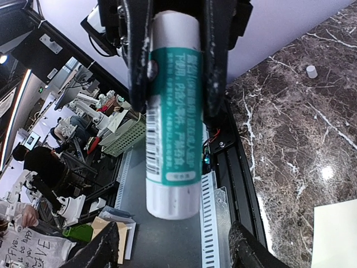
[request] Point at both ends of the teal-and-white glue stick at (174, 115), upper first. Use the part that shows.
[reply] (177, 11) and (171, 219)
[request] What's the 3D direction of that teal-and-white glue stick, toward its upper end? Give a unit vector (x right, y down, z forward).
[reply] x=0.03, y=-0.99, z=-0.14
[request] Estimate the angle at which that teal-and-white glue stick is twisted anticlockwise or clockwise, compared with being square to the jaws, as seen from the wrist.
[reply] 2° clockwise
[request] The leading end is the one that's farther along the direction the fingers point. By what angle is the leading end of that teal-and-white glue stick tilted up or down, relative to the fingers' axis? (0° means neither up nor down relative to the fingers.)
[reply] 72° up
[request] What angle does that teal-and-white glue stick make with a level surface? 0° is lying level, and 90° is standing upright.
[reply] 38°
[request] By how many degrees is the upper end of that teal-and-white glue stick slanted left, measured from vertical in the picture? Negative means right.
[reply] -1
